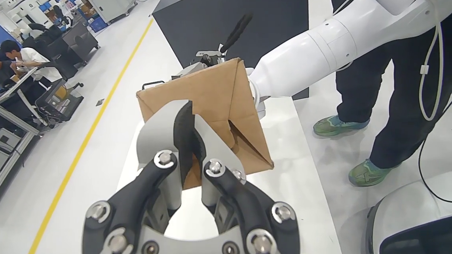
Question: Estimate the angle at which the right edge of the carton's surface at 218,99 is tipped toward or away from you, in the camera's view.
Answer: 2° toward

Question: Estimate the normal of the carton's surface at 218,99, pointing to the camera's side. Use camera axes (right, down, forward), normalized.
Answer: (0.00, 0.19, -0.98)

